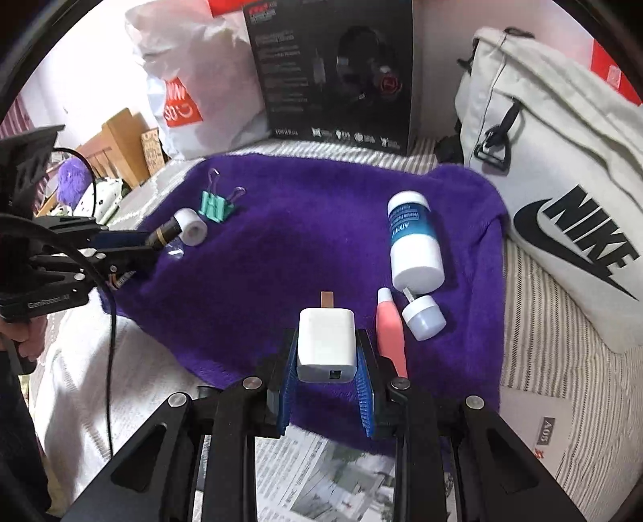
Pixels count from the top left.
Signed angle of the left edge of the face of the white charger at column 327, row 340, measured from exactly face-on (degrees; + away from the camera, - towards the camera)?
5

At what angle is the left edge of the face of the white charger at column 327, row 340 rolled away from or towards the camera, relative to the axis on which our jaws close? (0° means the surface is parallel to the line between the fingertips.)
away from the camera by 5°

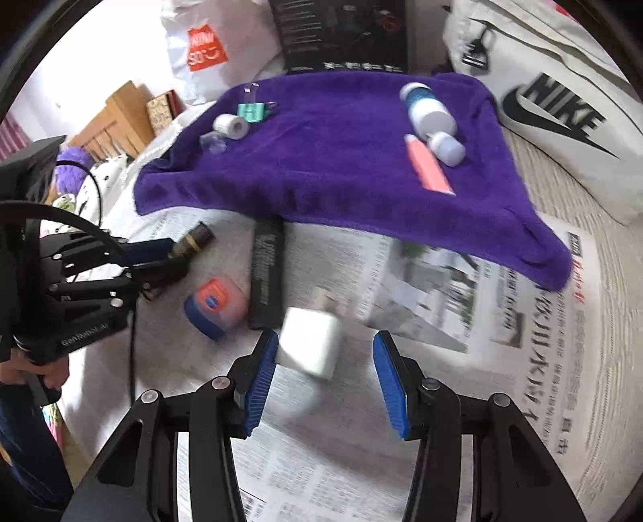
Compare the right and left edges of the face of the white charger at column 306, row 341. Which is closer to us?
the right edge

